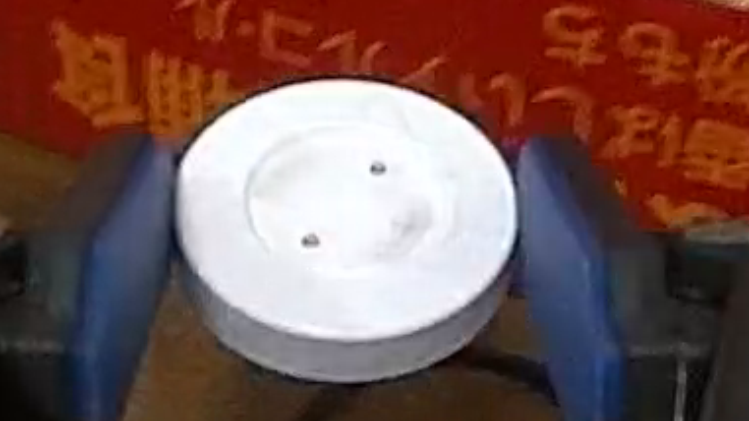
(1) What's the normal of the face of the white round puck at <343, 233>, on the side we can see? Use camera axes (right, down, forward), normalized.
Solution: (-0.01, -0.63, -0.78)
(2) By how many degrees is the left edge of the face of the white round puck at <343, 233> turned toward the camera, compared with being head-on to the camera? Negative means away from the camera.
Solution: -2
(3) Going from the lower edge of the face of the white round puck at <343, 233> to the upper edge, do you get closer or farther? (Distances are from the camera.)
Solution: Farther.
